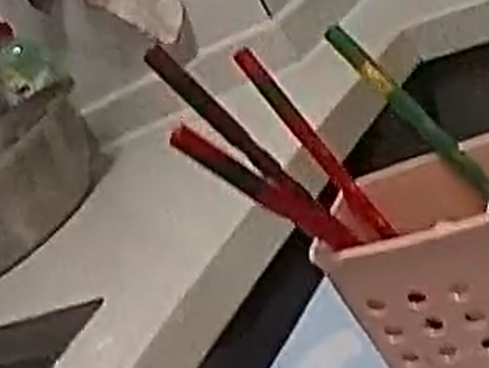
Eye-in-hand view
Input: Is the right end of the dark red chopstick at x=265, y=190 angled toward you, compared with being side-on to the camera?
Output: no
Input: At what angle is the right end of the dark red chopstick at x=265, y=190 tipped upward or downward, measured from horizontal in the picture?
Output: 31° downward
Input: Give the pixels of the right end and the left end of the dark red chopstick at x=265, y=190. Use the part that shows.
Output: x=360, y=247 and x=170, y=132
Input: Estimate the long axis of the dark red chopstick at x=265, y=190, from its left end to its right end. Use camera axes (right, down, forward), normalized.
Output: x=0.76, y=0.45, z=0.47
